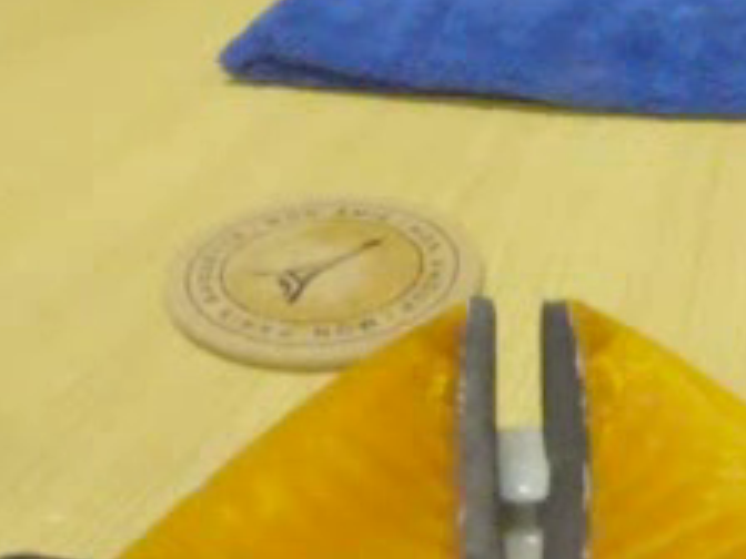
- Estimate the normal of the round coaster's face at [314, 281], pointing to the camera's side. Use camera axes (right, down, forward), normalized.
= x=-0.11, y=-0.79, z=-0.61
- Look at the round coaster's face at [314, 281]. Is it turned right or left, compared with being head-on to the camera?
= left
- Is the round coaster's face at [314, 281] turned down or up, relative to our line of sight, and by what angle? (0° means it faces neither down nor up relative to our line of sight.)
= up by 53°
